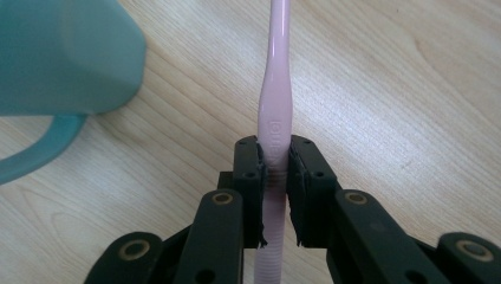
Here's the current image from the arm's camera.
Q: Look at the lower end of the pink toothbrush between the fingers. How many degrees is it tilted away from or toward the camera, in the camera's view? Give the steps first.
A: Ends: lower [272, 283]; upper [279, 0]
Axis, upper to lower (right, down, forward): x=-0.01, y=0.99, z=0.14
Result: away from the camera by 11°
